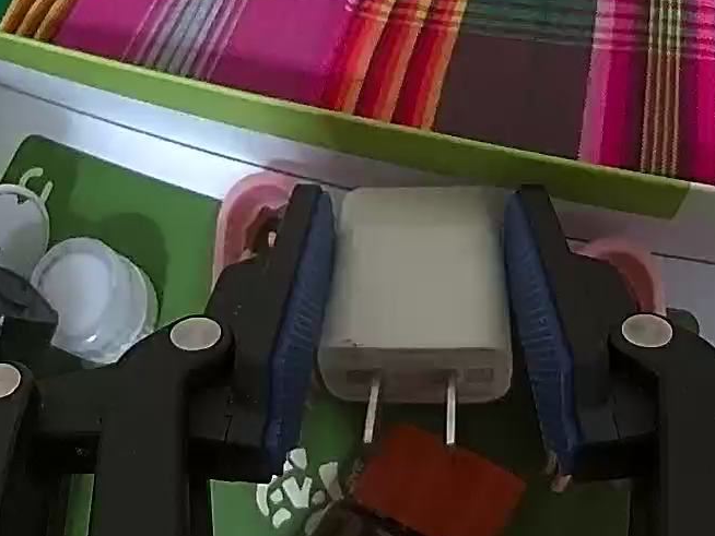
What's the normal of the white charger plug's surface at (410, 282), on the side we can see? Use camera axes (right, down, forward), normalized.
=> [-0.17, -0.40, -0.90]
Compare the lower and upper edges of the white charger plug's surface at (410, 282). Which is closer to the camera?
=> Lower.
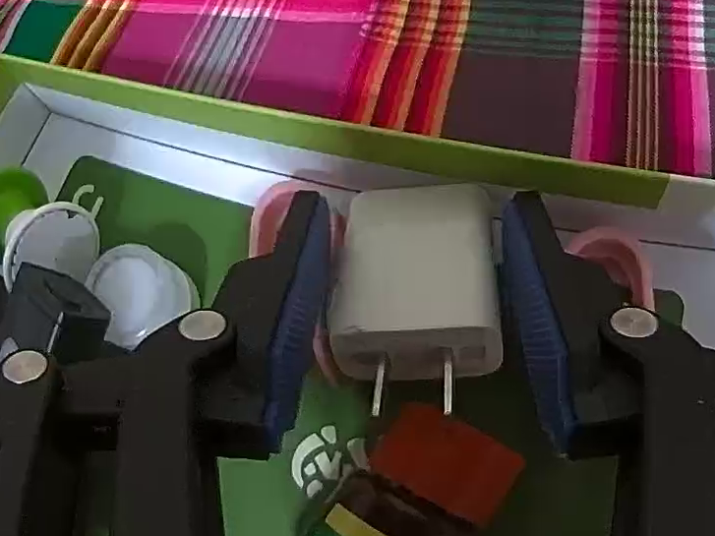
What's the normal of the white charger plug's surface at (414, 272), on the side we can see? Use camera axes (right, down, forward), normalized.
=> [-0.24, -0.48, -0.85]
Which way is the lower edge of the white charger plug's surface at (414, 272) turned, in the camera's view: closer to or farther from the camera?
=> Closer.
